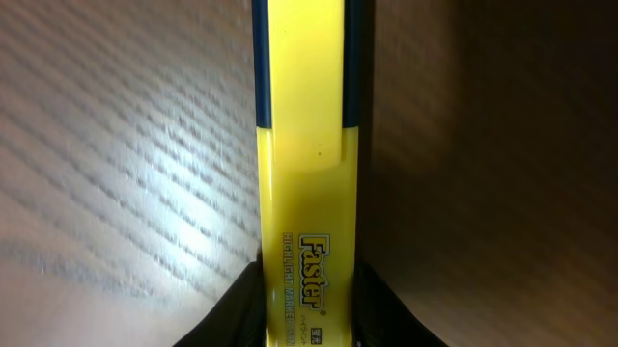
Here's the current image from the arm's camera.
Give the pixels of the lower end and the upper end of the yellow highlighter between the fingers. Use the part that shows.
(304,346) and (310,0)

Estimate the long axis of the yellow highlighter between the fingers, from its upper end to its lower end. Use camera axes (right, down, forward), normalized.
(-0.02, 0.98, 0.22)

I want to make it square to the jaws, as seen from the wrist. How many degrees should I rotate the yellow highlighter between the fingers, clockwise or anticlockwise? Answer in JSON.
{"turn": "anticlockwise", "degrees": 1}

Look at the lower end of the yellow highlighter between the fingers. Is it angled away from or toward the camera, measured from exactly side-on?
Away.

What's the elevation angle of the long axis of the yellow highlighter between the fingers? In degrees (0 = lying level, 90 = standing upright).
4°.

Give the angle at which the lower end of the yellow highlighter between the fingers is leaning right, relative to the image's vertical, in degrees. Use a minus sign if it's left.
-1

